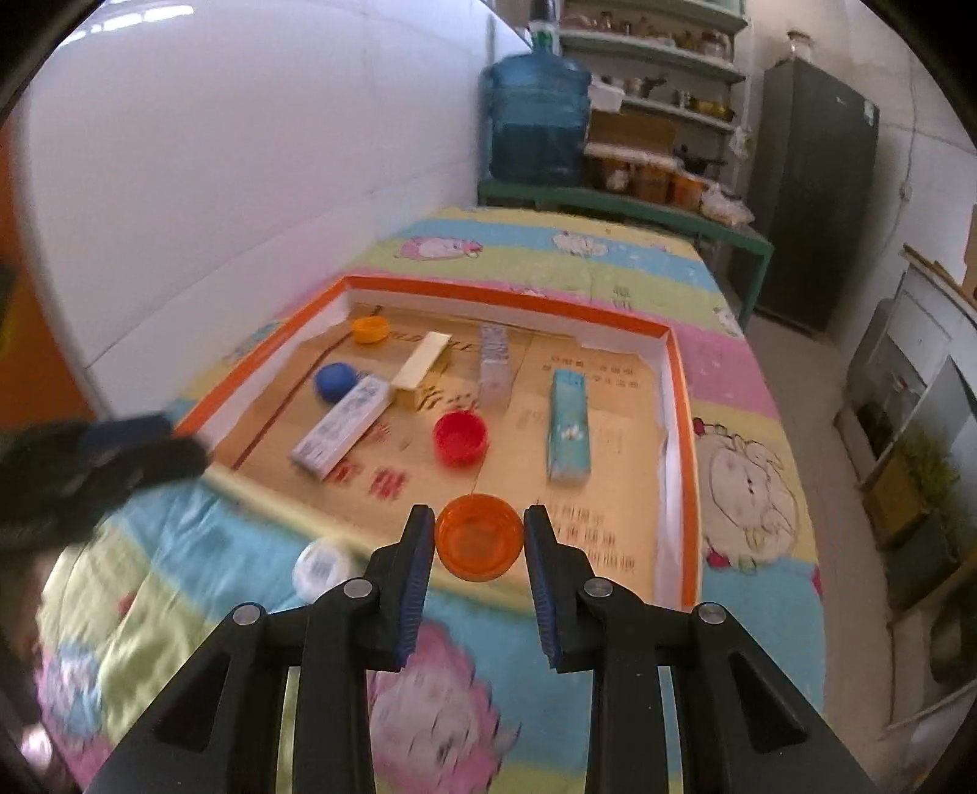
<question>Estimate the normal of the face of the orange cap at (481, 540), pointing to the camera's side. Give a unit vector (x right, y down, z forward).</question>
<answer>(-0.09, -0.48, -0.87)</answer>
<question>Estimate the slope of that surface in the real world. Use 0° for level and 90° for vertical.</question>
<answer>21°</answer>
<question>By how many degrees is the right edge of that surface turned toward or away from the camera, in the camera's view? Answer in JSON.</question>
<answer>{"direction": "toward", "degrees": 6}</answer>
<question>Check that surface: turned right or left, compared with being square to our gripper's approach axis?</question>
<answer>left</answer>
